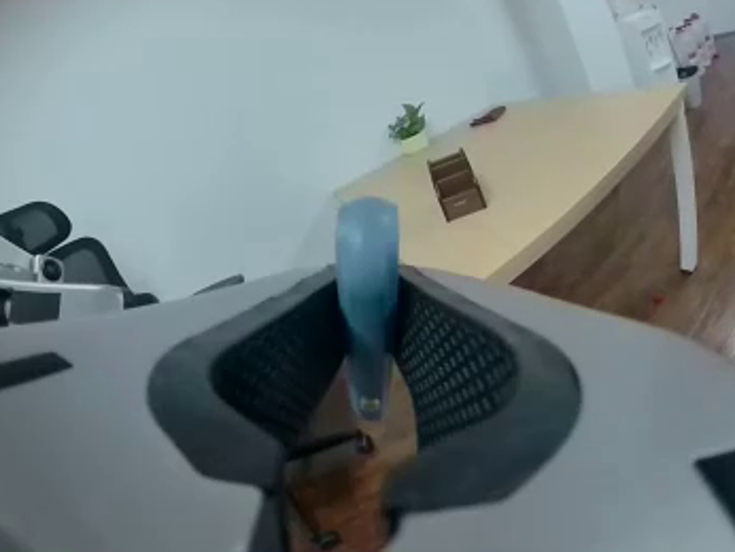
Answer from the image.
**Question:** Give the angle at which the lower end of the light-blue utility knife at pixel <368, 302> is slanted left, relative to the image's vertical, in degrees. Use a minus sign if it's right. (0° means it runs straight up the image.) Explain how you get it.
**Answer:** Ends: lower <369, 419>; upper <368, 196>
Result: 0

